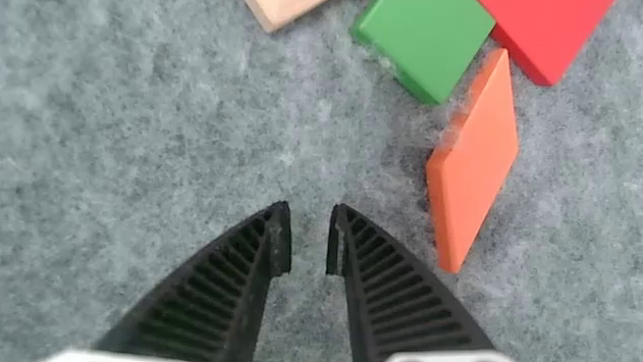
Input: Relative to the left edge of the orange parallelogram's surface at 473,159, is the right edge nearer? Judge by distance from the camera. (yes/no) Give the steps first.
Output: Normal (right, down, forward): [0.41, 0.07, -0.91]
Result: No.
